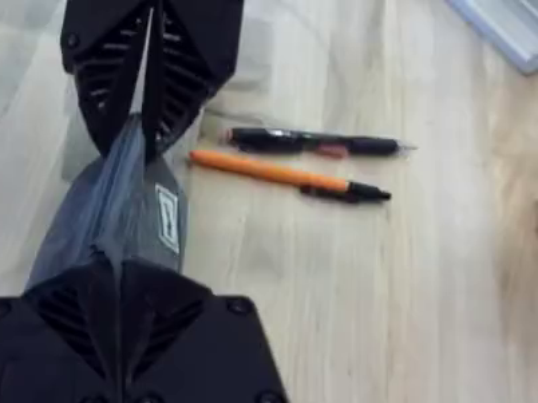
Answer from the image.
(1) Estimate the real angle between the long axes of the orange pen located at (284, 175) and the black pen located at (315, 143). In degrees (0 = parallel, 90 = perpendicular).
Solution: 13 deg
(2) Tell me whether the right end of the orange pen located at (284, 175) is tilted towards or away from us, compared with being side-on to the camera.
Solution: Away
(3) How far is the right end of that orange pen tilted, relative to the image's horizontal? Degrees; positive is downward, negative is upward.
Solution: 14
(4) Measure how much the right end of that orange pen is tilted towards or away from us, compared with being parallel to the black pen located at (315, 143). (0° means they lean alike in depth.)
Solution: 8 deg towards
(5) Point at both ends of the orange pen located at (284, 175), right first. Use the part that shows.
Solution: (388, 201) and (190, 152)
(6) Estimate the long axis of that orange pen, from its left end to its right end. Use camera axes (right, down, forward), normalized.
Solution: (0.93, 0.25, 0.28)
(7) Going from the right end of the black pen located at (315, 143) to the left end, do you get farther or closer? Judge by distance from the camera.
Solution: Closer
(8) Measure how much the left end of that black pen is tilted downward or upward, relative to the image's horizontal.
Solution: 3 deg up
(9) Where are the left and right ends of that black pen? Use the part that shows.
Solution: (226, 138) and (415, 149)
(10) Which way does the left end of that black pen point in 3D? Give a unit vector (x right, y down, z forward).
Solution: (-0.91, -0.05, -0.40)
